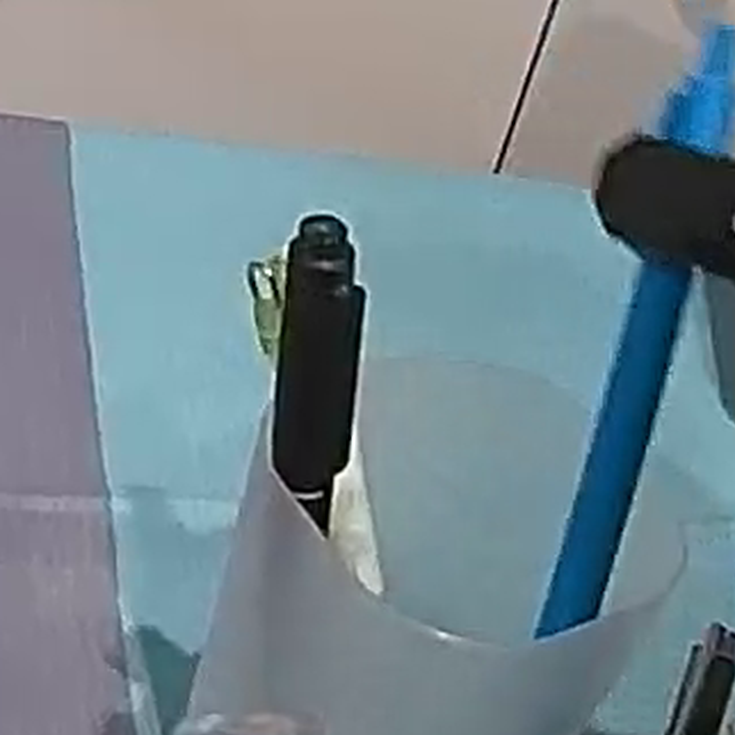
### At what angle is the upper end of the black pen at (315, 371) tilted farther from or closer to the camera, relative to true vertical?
3° closer

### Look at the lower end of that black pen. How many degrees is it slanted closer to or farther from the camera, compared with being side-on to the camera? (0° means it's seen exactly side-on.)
38° farther

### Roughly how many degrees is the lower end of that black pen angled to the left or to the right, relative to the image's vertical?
3° left

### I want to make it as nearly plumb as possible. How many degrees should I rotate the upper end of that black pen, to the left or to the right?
Turn it 11° right

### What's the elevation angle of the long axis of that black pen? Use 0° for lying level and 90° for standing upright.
78°

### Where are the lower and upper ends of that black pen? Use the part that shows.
(305, 529) and (324, 213)

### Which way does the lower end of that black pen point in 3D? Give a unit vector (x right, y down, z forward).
(-0.07, 0.79, 0.61)

